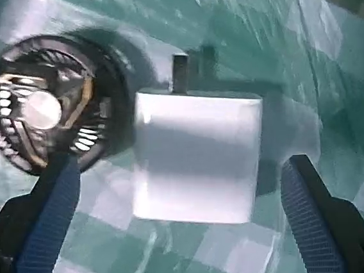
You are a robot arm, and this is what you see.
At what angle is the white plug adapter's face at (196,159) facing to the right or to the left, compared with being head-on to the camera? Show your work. Normal (right, down, forward): x=-0.05, y=0.21, z=-0.98
Result: 1° to the left.
